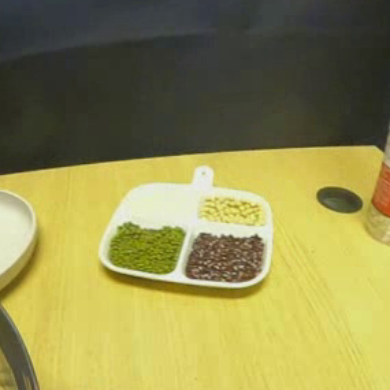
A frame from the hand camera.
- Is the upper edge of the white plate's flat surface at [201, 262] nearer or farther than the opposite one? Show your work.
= Normal (right, down, forward): [-0.02, -0.81, -0.58]
Result: farther
